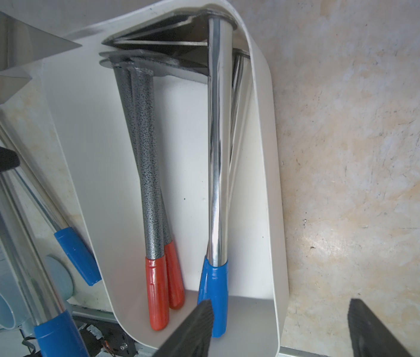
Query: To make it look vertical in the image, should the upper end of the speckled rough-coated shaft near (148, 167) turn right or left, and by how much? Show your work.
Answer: Ends: upper (139, 67); lower (157, 258)
Result: turn it 6 degrees right
